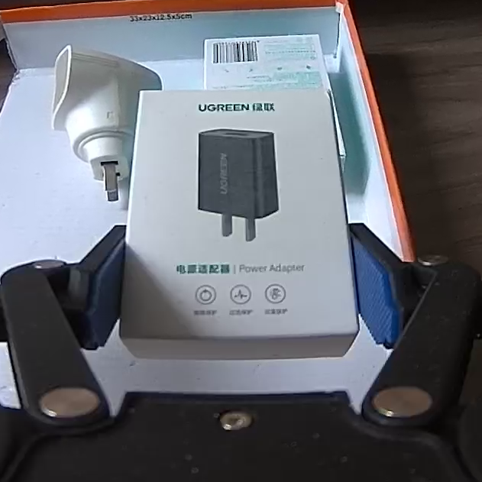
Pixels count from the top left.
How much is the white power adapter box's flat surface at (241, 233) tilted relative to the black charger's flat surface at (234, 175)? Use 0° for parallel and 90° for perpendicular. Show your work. Normal (right, down, forward): (-0.01, -0.41, -0.91)
Other normal: (-0.01, -0.41, -0.91)
Result: 0 deg
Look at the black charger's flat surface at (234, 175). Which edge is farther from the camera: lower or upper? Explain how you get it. Normal (right, down, forward): (-0.01, -0.41, -0.91)
Result: upper
